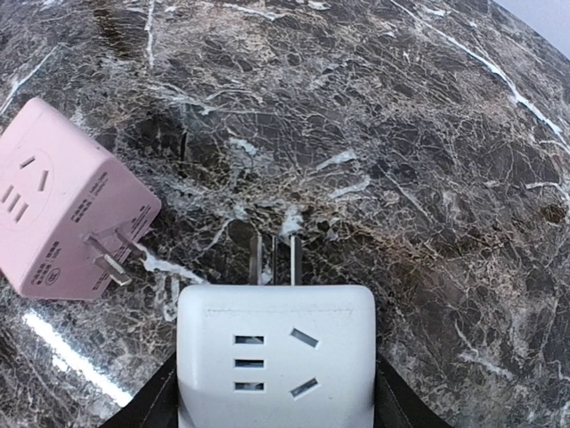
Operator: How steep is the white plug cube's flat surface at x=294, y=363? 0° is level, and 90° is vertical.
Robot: 1°
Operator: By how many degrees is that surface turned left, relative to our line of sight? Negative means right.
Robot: -5
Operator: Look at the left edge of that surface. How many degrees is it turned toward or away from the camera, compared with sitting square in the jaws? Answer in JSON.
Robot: {"direction": "toward", "degrees": 2}
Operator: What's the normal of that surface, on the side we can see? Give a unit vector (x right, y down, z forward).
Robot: [0.06, -0.24, -0.97]
